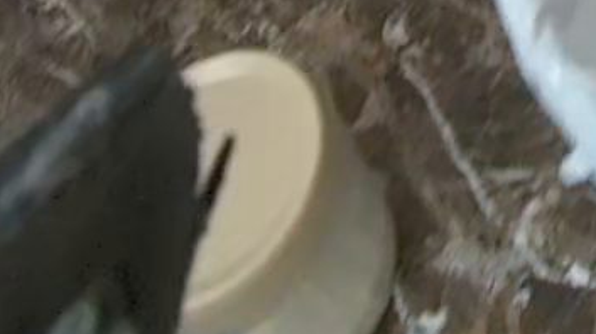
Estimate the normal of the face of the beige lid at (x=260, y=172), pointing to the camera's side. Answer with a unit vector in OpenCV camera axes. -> x=-0.31, y=-0.38, z=-0.87
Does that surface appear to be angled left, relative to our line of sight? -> yes
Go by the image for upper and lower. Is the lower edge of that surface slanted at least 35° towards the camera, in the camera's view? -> no
